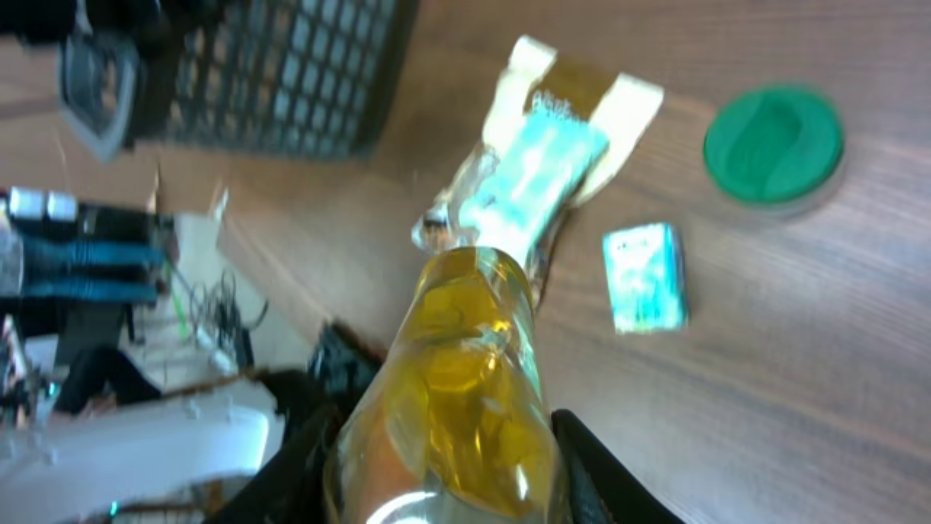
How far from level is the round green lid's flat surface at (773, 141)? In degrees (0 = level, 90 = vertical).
1 degree
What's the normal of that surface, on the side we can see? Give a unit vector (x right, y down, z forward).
(-0.63, -0.07, -0.77)
